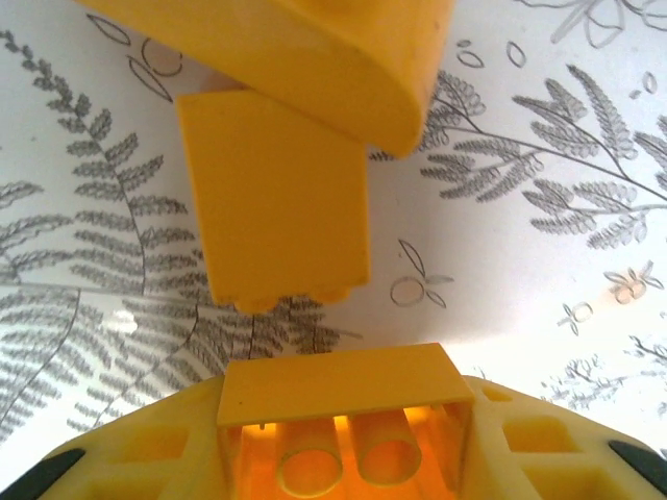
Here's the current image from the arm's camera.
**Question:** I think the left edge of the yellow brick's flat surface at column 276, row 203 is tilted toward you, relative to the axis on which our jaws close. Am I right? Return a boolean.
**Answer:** true

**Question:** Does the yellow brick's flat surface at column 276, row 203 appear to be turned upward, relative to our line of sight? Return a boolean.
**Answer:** false

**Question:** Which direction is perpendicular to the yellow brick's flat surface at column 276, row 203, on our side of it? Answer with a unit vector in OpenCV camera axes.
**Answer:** x=0.13, y=0.34, z=-0.93

